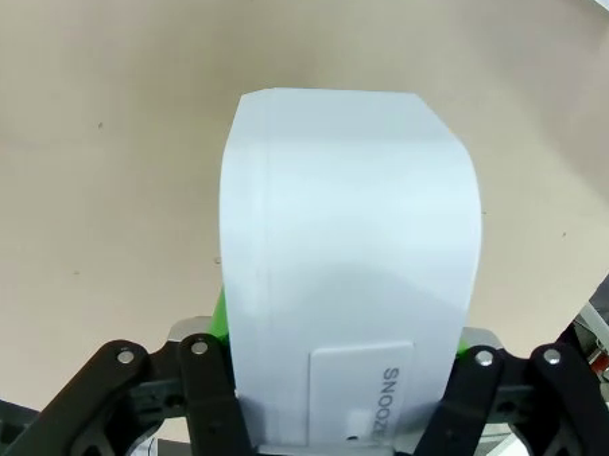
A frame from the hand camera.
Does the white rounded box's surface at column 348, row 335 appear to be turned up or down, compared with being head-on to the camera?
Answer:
down
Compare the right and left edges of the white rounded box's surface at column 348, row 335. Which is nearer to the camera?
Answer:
left
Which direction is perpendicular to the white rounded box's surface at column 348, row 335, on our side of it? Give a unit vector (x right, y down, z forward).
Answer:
x=0.07, y=0.42, z=-0.90
